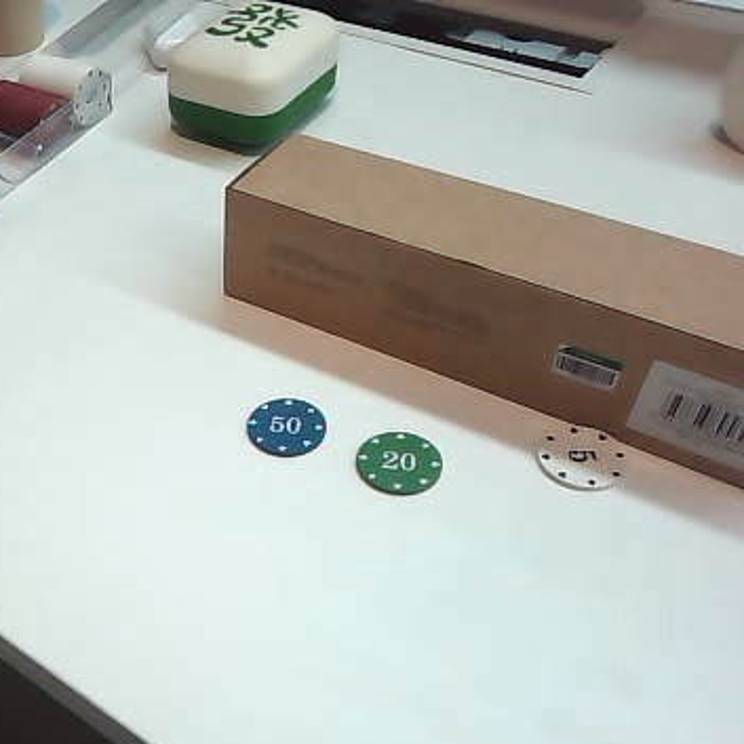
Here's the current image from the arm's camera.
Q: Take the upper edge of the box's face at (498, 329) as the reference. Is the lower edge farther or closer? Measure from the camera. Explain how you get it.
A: Normal (right, down, forward): [-0.46, 0.52, -0.72]
Result: Farther
